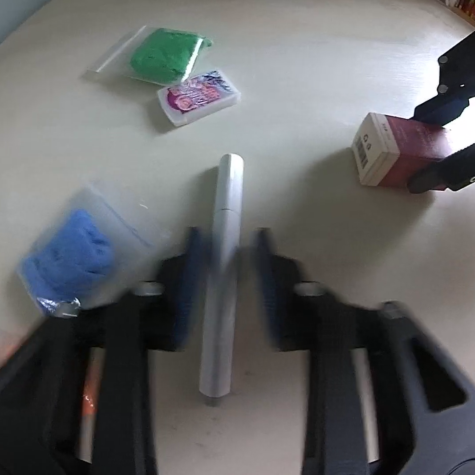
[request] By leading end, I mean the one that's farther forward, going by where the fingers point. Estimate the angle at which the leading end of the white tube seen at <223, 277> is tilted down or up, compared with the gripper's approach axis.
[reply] up by 48°
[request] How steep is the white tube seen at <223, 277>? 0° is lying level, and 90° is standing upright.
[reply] 2°
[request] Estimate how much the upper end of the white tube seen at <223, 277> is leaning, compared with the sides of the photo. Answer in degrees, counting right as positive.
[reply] 5
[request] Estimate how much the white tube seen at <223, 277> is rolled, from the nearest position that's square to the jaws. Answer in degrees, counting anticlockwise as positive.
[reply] -6
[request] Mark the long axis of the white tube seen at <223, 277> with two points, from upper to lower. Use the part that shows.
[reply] <233, 153> and <212, 398>
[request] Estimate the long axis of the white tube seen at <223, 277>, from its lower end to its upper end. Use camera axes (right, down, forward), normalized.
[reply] (0.07, -0.97, 0.25)
